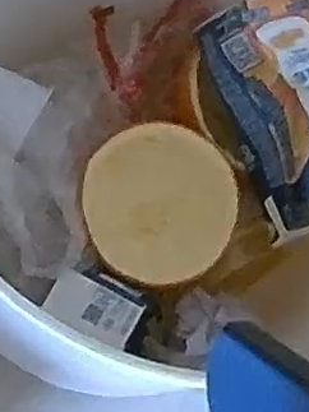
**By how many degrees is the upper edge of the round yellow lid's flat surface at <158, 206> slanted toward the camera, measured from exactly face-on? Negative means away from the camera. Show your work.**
Normal (right, down, forward): (0.10, -0.20, -0.98)
Result: -12

